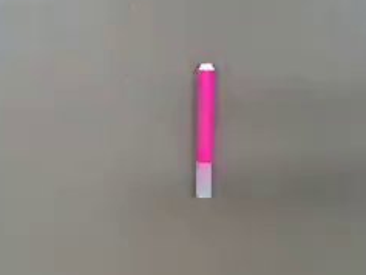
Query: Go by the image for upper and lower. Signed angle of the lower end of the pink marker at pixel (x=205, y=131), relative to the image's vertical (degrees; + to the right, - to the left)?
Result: -1
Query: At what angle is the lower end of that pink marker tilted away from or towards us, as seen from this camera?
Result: away from us by 9 degrees
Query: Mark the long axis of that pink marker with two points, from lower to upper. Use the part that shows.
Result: (x=204, y=198) and (x=206, y=64)
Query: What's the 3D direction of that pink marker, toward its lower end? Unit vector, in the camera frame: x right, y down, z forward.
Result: (-0.01, 0.99, 0.16)
